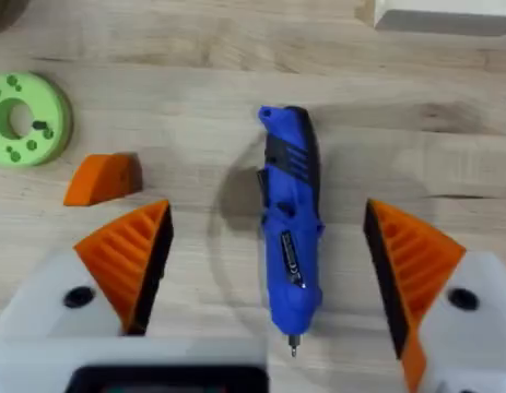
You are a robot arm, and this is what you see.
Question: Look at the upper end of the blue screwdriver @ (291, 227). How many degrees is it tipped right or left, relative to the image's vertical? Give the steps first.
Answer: Ends: upper (290, 106); lower (292, 356)
Result: 0 degrees

